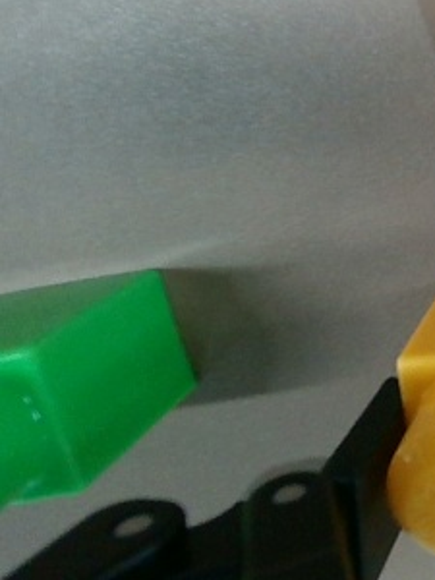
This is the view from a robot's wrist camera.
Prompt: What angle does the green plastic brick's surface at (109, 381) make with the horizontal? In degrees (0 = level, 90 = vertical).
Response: 90 deg

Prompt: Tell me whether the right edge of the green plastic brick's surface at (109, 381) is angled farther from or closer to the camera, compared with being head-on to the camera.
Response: farther

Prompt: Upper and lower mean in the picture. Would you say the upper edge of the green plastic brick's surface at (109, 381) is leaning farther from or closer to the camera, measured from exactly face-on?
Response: farther

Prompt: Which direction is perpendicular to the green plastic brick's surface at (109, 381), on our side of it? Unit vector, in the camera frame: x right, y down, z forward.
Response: x=0.81, y=-0.15, z=-0.56

